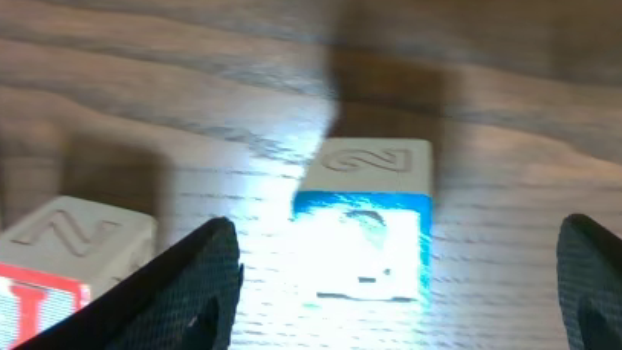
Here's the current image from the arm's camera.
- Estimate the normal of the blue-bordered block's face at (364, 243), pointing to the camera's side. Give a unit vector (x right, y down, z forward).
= [-0.20, 0.41, -0.89]
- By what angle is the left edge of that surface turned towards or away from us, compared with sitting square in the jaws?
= away from us by 2 degrees
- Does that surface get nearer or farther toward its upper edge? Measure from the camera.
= nearer
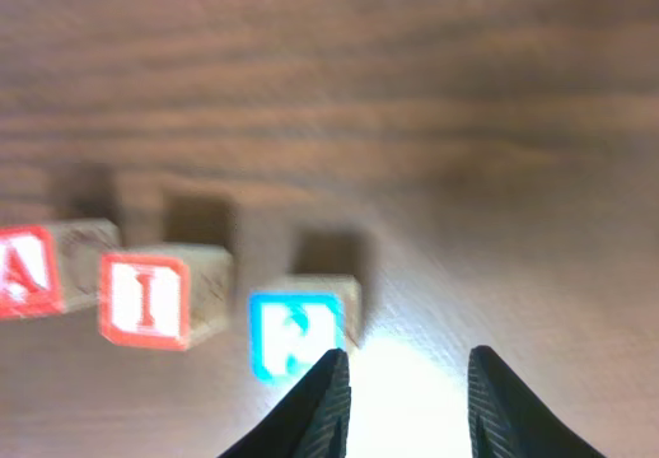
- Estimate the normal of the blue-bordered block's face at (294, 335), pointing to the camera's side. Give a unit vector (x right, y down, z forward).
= [-0.28, 0.07, -0.96]
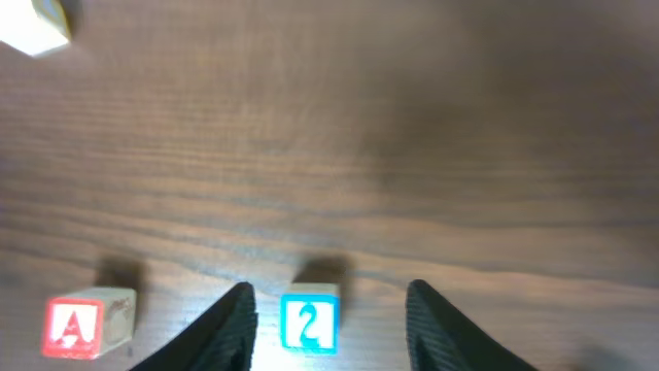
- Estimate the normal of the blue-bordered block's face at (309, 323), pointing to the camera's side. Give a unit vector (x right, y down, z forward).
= [-0.10, -0.12, -0.99]
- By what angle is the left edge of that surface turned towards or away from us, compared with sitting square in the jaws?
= away from us by 6 degrees
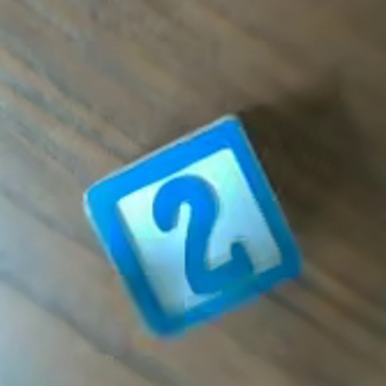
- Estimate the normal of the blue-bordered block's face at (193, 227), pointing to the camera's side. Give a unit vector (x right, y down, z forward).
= [-0.05, 0.13, -0.99]
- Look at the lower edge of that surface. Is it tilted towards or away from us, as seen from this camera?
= away from us
